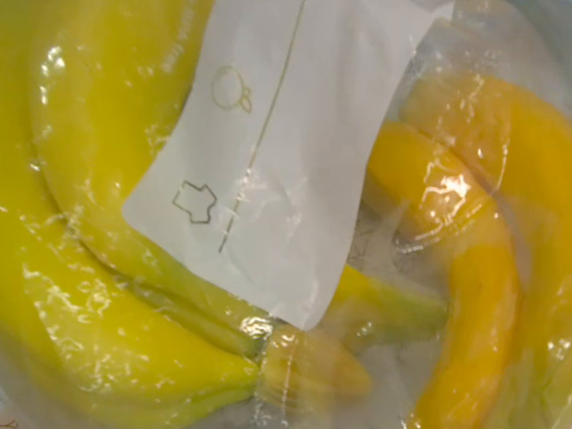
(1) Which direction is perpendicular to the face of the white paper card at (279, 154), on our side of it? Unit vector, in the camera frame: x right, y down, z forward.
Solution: [-0.03, -0.18, -0.98]
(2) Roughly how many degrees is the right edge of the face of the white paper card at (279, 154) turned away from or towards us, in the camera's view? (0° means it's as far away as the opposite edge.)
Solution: Towards us by 2 deg.
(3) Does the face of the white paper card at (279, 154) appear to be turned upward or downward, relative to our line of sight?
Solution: Upward.
